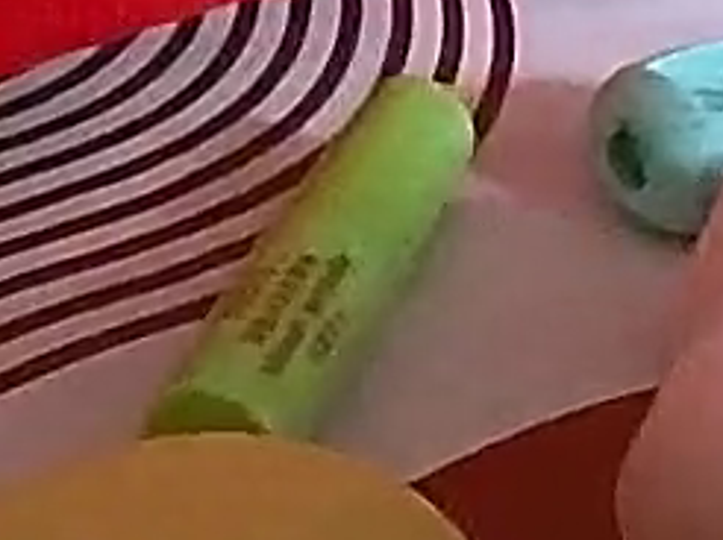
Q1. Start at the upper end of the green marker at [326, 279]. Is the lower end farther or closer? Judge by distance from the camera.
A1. Closer.

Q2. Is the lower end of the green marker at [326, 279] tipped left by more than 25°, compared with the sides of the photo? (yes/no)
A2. Yes.

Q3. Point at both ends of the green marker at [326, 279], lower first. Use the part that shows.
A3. [197, 467] and [456, 92]

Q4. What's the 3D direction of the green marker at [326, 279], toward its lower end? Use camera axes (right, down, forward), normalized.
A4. (-0.32, 0.47, -0.82)

